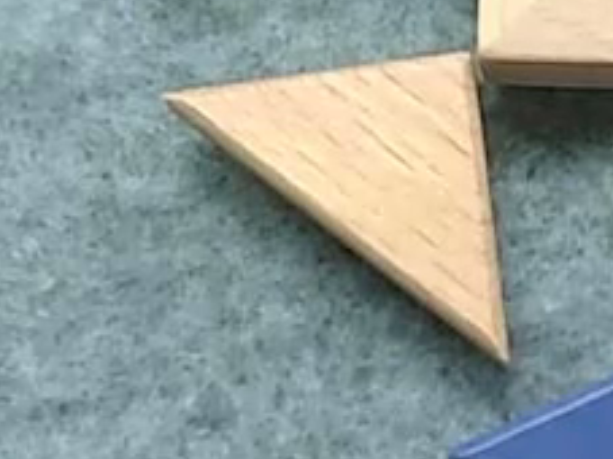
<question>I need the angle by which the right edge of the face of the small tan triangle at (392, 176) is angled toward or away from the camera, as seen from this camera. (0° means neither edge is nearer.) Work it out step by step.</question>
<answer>Normal (right, down, forward): x=-0.20, y=-0.19, z=-0.96
Result: toward the camera by 8 degrees</answer>
